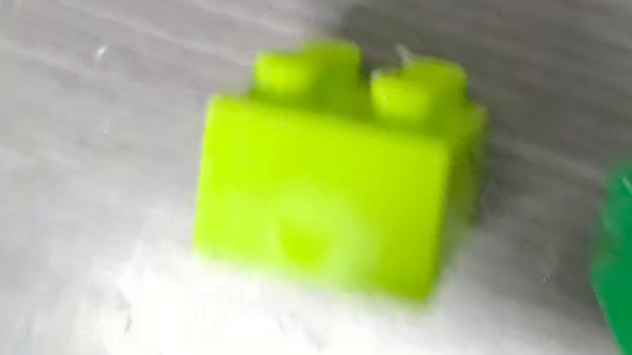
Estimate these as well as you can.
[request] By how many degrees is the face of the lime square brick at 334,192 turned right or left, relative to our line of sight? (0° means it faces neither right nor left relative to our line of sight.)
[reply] 19 degrees left.
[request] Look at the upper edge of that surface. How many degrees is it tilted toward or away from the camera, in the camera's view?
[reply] 14 degrees toward the camera.
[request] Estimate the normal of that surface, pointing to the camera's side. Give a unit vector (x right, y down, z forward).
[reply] x=-0.34, y=0.21, z=-0.92
